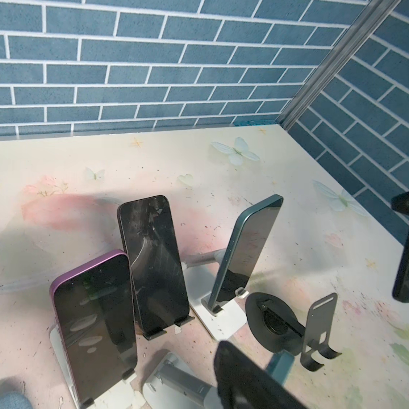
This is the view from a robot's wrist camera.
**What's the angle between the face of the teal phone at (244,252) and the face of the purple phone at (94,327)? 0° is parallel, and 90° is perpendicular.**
10 degrees

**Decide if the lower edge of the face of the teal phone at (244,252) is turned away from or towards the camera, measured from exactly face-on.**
Away

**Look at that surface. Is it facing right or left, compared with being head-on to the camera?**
Right

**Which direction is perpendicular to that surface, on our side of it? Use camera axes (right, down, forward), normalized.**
[0.71, 0.47, -0.52]

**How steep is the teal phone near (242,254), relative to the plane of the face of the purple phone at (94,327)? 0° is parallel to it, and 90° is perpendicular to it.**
10 degrees

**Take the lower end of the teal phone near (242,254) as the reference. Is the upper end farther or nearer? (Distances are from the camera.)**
Nearer

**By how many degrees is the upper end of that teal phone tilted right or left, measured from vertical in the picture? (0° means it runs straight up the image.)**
24 degrees right

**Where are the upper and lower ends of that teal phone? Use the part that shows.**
(270,192) and (214,314)

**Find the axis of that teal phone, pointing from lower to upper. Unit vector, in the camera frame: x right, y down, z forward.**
[0.26, -0.87, -0.42]

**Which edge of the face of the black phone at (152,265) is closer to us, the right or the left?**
Left

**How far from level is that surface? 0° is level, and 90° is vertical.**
34 degrees

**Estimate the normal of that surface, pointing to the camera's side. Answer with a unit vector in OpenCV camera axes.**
[0.68, -0.07, -0.73]

